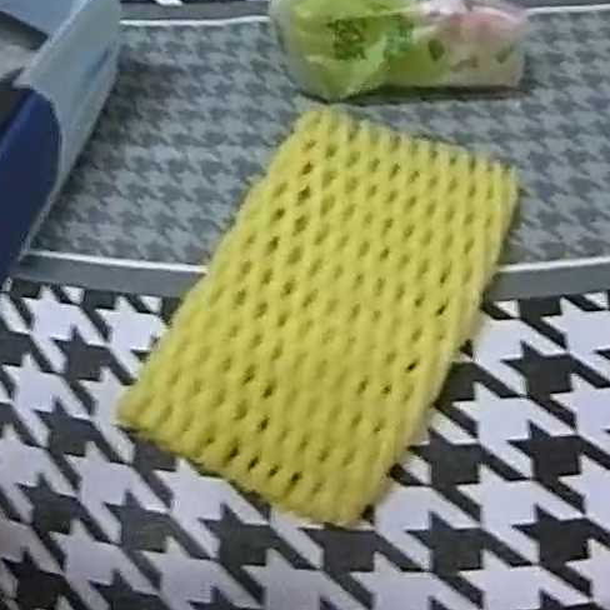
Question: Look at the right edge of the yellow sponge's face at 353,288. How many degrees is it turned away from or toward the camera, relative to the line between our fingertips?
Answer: 5 degrees toward the camera.

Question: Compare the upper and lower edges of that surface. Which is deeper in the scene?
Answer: The upper edge.

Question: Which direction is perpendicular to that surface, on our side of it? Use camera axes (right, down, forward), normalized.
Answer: x=-0.14, y=-0.42, z=-0.90

